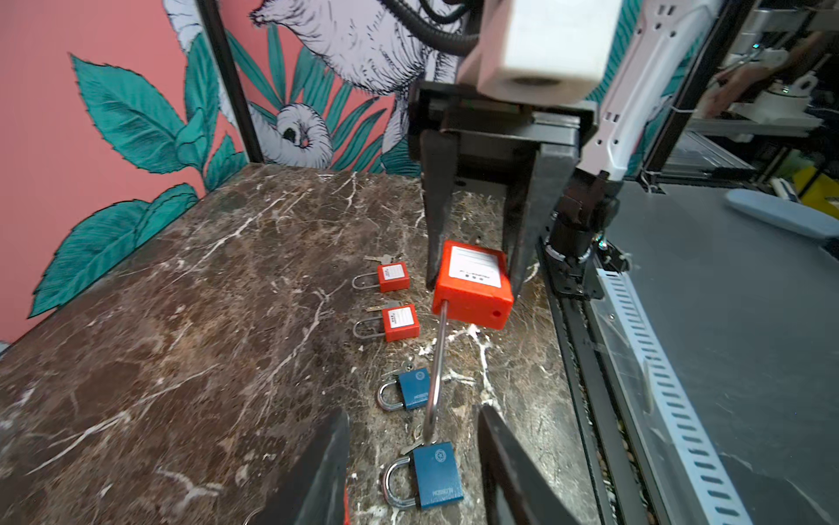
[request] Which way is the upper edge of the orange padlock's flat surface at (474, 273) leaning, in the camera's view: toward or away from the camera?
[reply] Away from the camera.
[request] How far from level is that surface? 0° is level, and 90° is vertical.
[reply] 9 degrees.
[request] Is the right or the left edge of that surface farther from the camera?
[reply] The right edge.
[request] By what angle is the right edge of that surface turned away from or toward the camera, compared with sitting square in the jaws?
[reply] Away from the camera by 7 degrees.
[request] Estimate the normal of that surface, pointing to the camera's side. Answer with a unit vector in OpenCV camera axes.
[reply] (0.15, -0.79, -0.60)
